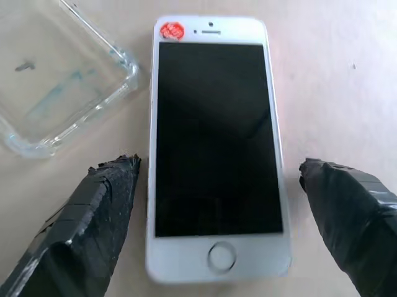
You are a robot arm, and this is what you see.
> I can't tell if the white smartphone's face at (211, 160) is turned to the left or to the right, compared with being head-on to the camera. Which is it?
right
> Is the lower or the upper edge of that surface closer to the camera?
lower
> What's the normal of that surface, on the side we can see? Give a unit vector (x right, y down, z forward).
x=0.10, y=-0.30, z=-0.95
